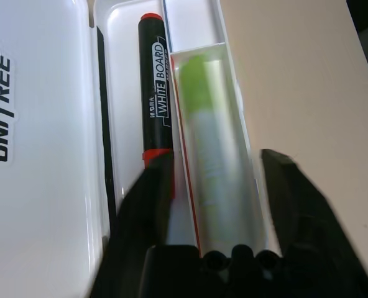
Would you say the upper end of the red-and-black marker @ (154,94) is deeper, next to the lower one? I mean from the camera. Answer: yes
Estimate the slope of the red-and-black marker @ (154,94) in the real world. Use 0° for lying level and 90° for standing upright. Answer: 1 deg
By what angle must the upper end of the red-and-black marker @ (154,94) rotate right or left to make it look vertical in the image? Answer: turn it right by 3 deg
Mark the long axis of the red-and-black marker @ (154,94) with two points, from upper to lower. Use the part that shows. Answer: (151,13) and (158,166)
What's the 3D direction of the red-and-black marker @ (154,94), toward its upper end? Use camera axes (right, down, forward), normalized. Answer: x=-0.07, y=-0.97, z=0.24
